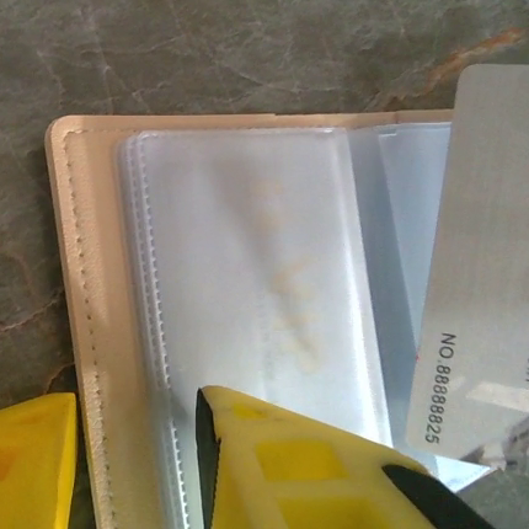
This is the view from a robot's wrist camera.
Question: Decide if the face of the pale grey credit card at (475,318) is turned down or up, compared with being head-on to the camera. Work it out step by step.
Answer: Normal (right, down, forward): (-0.18, 0.15, -0.97)
Result: Down.

